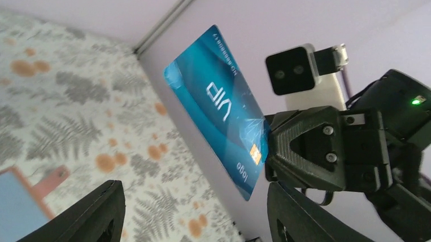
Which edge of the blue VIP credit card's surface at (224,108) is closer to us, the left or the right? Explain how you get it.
Normal (right, down, forward): x=0.76, y=-0.10, z=-0.64
Result: The left edge.

